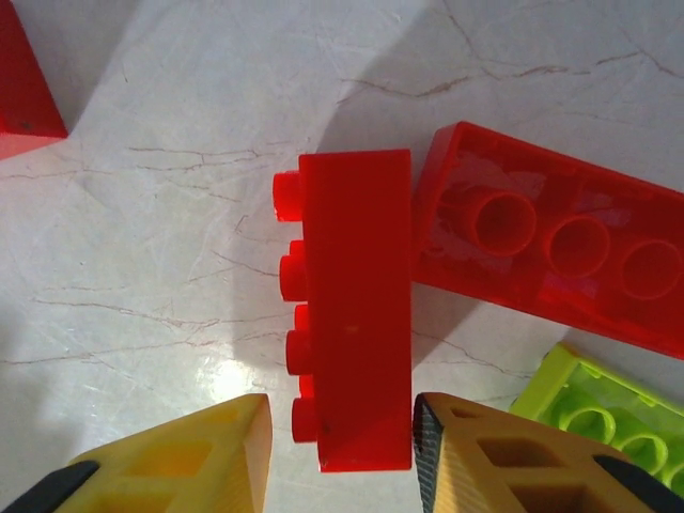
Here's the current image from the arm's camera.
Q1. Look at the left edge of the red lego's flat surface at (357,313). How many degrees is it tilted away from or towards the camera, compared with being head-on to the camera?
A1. Towards by 2°.

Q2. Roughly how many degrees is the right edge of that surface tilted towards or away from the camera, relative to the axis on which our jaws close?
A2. 0°.

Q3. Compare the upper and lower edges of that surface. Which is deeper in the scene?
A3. Lower.

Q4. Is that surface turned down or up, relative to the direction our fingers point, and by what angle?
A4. Up by 13°.

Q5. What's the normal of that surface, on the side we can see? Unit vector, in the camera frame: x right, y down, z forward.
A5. (0.00, 0.23, -0.97)

